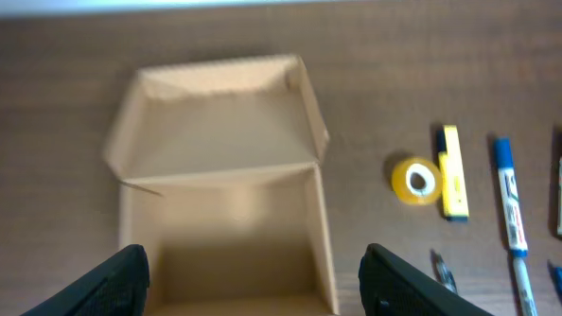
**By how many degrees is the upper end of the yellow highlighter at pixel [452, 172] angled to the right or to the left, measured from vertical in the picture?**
To the left by 7 deg.

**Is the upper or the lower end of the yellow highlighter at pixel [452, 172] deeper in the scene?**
The upper end.

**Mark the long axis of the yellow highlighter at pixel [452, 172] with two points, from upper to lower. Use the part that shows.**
[446, 125] and [458, 221]

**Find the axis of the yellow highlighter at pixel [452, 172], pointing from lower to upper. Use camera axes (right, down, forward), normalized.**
[0.00, -0.98, 0.20]

